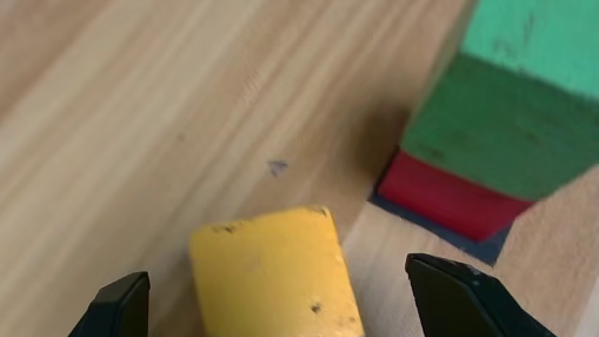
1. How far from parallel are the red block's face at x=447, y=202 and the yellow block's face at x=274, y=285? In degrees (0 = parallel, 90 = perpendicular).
88 deg
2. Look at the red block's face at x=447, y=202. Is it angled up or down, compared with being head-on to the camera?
down
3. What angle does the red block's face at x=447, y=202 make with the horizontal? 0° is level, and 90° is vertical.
87 deg
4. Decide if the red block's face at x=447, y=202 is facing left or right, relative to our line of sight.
left
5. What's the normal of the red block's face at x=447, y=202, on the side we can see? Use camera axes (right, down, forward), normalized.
(-0.44, 0.78, -0.44)
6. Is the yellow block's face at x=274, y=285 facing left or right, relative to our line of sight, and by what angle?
right by 6 deg
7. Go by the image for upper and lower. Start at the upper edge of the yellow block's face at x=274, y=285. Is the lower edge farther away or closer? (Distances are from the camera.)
closer
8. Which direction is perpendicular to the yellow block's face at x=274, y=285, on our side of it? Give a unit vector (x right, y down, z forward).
(0.14, -0.47, -0.87)
